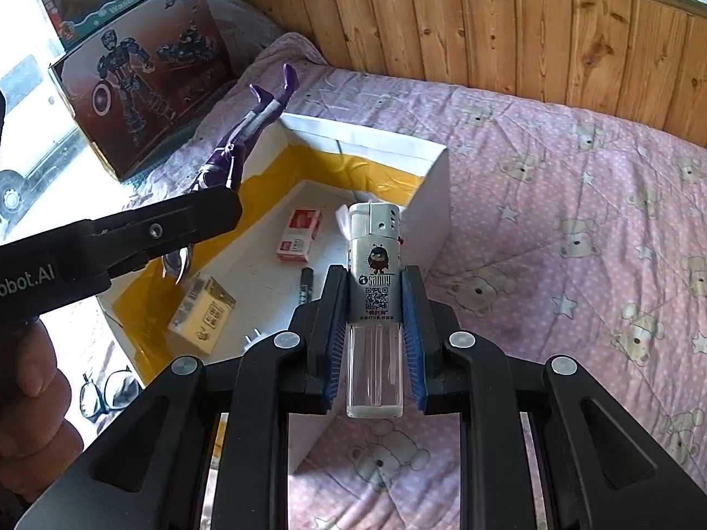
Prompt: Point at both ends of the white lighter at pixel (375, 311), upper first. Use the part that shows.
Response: (374, 202) and (375, 418)

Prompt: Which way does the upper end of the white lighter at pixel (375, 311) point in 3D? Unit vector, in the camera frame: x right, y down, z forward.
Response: x=0.01, y=-0.99, z=0.12

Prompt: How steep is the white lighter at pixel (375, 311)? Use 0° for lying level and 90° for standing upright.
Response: 25°.

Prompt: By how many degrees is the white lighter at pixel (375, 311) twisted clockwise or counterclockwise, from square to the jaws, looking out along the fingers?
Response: 0°.

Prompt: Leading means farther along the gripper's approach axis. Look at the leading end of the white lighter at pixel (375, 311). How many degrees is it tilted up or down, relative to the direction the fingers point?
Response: Up by 55°.

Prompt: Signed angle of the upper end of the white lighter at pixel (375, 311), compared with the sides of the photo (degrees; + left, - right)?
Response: 0

